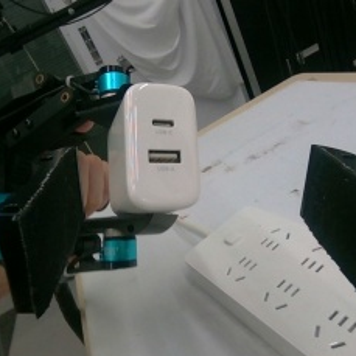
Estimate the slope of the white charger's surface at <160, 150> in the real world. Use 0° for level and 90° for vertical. 65 degrees
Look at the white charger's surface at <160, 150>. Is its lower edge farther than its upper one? No
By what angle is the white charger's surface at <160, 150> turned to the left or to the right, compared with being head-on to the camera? 15 degrees right
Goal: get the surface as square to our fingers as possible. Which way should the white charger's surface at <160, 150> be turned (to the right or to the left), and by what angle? Turn it 17 degrees left
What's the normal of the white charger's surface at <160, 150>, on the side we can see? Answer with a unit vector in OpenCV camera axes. [0.30, -0.20, -0.93]
